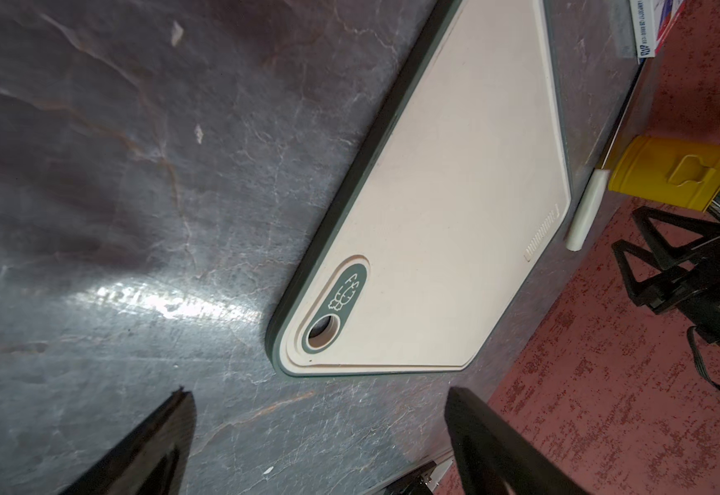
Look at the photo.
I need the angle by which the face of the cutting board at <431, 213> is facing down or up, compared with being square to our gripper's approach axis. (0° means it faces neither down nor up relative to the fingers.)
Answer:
3° down
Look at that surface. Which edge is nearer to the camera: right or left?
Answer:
left
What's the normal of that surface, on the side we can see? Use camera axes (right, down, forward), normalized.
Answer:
[0.65, 0.42, -0.63]
